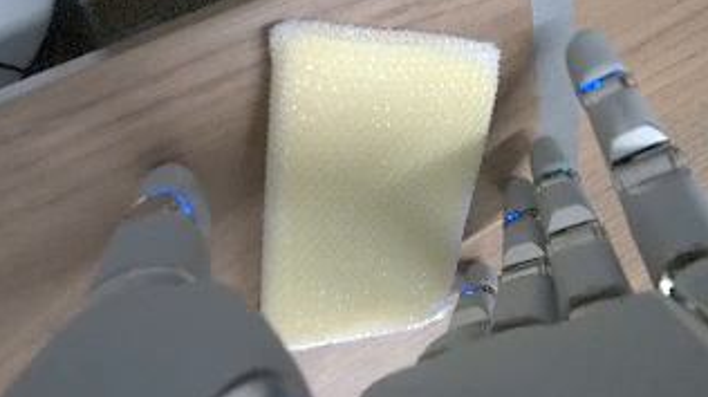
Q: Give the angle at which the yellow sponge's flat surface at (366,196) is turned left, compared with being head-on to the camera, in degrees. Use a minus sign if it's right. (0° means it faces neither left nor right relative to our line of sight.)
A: -19
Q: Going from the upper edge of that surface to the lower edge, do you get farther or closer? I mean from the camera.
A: farther
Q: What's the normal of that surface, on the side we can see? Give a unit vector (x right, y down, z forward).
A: [0.27, 0.43, -0.86]
